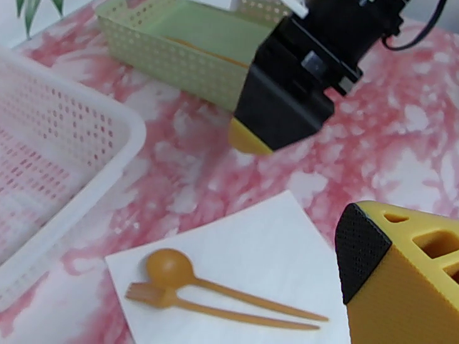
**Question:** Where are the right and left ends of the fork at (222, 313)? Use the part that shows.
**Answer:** (318, 328) and (128, 287)

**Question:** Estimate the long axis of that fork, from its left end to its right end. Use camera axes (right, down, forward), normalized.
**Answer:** x=0.97, y=0.23, z=-0.05

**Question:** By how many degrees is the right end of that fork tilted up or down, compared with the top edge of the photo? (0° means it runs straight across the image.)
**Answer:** 12 degrees down.

